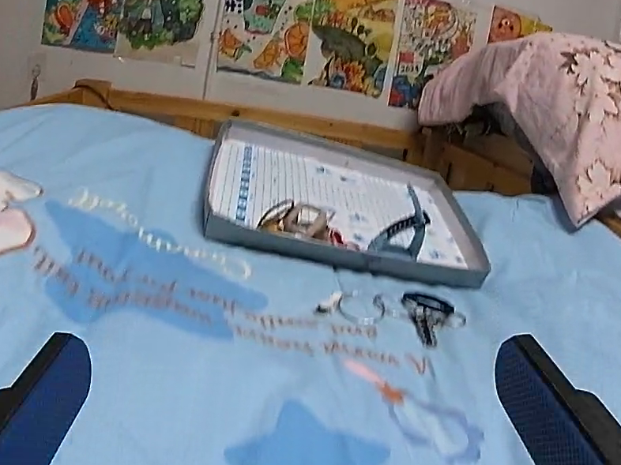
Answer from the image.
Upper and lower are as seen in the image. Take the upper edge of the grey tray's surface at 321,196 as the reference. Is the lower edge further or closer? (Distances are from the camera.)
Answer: Closer.
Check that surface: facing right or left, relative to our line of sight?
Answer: Right.
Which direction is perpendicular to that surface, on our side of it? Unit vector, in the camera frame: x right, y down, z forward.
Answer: (0.31, -0.77, -0.56)
